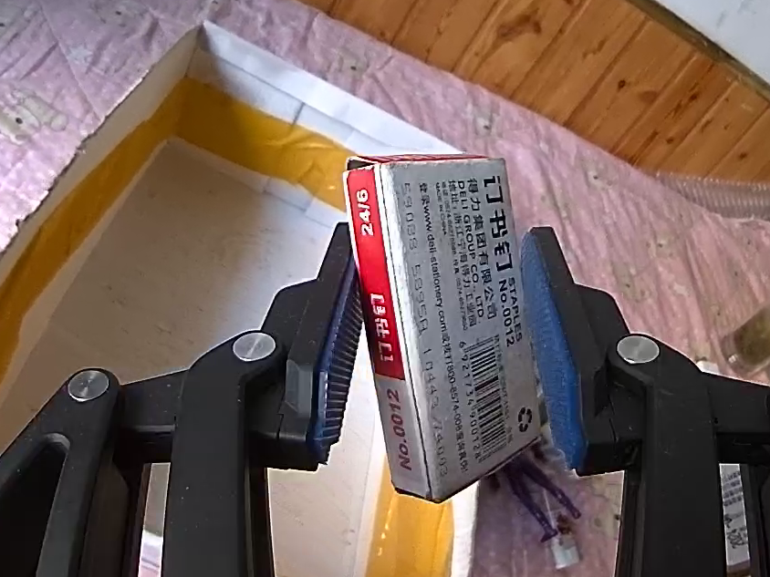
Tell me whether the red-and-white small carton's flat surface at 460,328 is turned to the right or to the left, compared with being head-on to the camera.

Right

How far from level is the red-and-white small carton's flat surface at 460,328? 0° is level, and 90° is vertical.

34 degrees

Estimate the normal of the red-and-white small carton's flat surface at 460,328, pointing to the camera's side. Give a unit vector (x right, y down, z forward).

[0.58, 0.03, -0.81]

